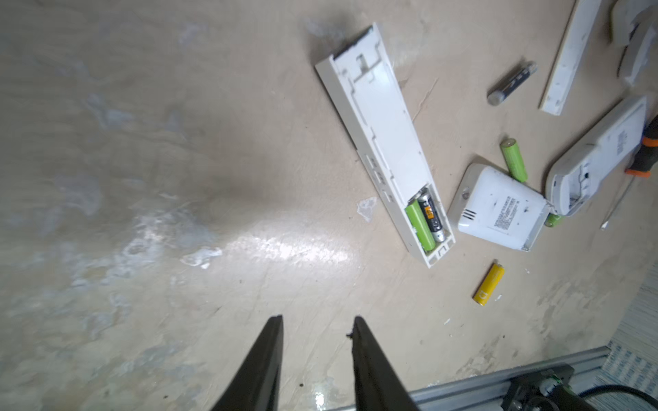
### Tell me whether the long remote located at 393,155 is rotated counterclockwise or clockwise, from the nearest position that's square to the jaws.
counterclockwise

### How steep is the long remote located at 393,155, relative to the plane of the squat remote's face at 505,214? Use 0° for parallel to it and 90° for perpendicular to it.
2 degrees

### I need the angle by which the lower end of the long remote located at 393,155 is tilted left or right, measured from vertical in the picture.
right by 24 degrees

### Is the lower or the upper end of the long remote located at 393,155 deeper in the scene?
the lower end

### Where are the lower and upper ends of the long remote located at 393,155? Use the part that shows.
441,264 and 343,44

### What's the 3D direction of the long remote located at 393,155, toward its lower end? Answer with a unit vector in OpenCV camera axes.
x=0.50, y=0.71, z=0.49

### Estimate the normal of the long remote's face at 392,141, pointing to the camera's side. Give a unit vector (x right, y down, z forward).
x=0.37, y=0.33, z=-0.87

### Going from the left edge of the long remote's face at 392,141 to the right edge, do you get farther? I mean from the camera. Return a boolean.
true

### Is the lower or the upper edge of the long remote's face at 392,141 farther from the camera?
the lower edge

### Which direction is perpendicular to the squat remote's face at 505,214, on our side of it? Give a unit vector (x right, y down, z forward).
x=0.38, y=0.30, z=-0.88

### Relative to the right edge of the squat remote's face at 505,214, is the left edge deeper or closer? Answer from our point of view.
closer

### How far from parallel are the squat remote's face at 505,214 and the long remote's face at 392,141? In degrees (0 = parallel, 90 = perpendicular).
2 degrees

